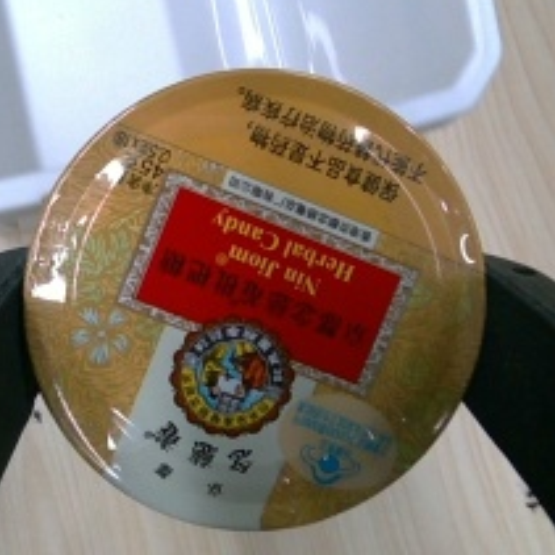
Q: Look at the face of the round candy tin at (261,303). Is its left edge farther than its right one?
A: no
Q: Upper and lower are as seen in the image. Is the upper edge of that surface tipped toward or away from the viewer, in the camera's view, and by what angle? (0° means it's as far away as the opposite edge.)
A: toward by 8°
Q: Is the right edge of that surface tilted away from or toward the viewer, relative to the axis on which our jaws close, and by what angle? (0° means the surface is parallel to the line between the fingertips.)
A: away by 1°
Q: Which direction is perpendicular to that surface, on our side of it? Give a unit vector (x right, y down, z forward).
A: [0.18, 0.09, -0.98]
